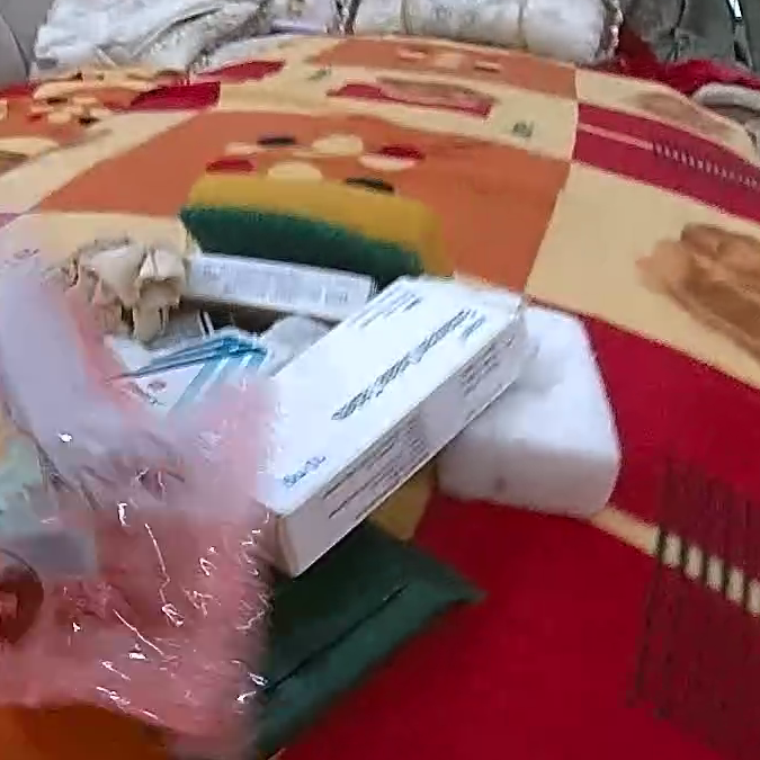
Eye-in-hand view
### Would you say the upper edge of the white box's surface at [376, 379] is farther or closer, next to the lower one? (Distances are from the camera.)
farther

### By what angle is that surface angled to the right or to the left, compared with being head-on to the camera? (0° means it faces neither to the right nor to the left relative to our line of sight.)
left by 4 degrees

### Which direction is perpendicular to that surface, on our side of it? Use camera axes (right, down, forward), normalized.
[-0.03, -0.82, -0.58]

